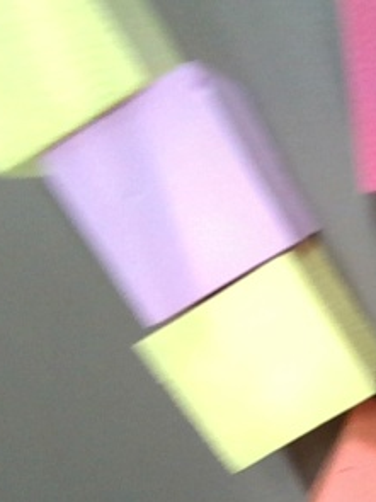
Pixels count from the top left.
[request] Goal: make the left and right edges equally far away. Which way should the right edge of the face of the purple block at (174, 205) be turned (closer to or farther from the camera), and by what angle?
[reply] turn it 18 degrees farther from the camera
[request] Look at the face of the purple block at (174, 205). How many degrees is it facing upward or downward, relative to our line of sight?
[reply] 4 degrees downward
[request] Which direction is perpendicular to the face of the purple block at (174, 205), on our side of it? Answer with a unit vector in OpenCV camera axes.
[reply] x=-0.30, y=0.12, z=-0.95
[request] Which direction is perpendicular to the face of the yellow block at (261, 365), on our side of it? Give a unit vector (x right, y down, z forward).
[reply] x=-0.29, y=0.13, z=-0.95
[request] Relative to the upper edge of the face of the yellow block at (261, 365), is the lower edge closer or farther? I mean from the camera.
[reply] farther
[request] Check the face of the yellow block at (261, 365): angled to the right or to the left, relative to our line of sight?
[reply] to the left
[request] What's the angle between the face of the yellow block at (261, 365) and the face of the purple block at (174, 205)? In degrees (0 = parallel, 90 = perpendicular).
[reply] 1 degree
